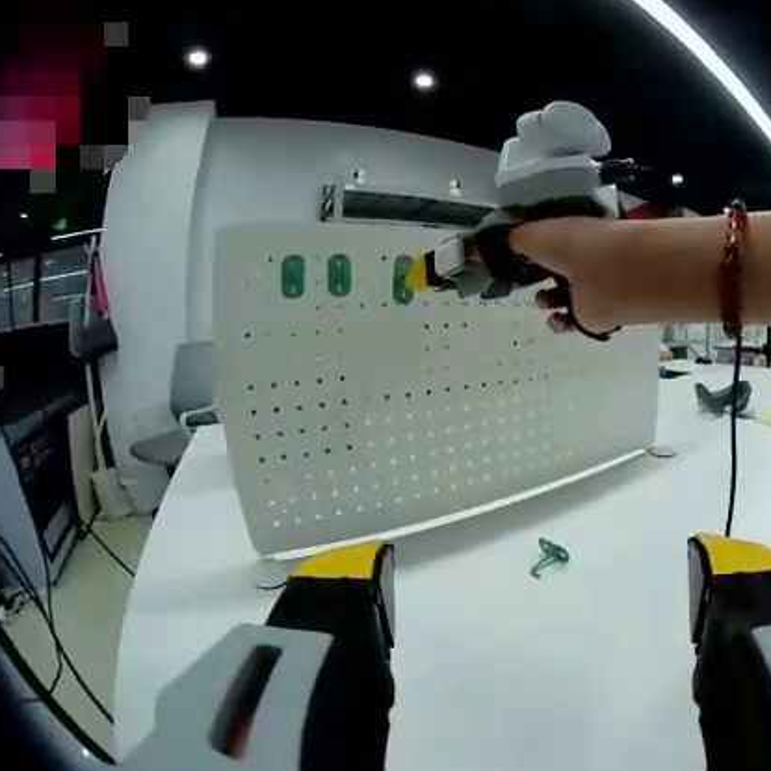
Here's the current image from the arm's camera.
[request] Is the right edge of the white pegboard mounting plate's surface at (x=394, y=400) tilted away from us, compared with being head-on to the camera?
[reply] Yes
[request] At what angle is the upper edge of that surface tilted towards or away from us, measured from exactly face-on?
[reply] 11 degrees towards
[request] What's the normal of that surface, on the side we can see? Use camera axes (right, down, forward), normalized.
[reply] (0.29, 0.15, -0.94)
